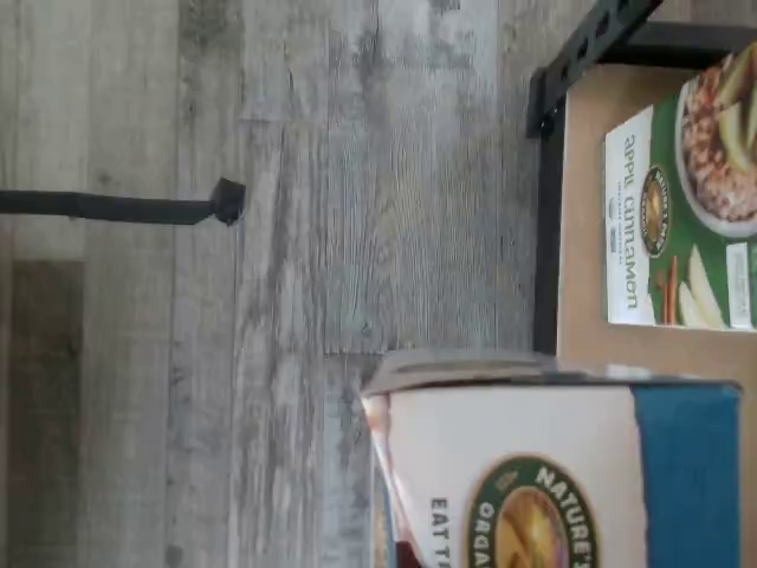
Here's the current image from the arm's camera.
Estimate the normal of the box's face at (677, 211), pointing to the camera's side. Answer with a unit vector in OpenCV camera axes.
(-1.00, 0.02, -0.06)
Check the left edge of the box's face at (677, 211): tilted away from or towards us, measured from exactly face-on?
Away
